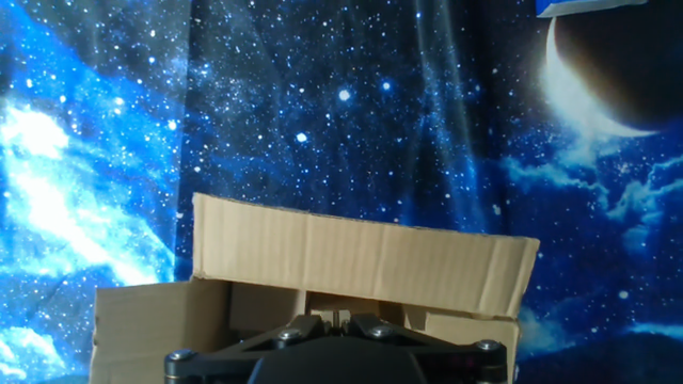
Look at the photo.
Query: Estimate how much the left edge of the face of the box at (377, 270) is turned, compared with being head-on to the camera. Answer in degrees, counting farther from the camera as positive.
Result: 2
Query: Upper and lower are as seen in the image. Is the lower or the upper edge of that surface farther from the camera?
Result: The lower edge
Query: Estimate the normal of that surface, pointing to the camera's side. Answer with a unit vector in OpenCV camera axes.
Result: (-0.10, 0.44, -0.89)
